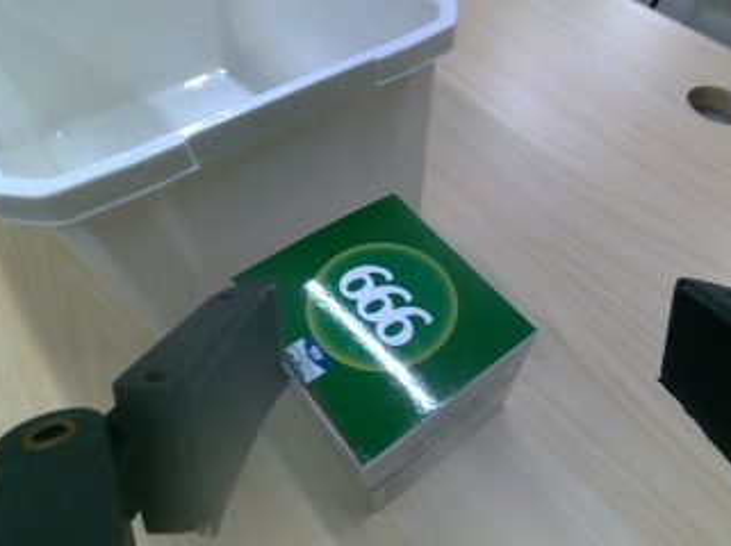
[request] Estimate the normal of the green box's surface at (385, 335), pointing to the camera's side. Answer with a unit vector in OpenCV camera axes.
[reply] x=-0.07, y=-0.58, z=-0.81
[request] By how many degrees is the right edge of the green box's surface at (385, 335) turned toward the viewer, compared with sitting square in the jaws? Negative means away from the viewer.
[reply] -2
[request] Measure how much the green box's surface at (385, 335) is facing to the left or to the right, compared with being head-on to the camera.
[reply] To the left by 2°.
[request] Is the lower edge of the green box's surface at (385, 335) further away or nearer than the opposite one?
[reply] Nearer.
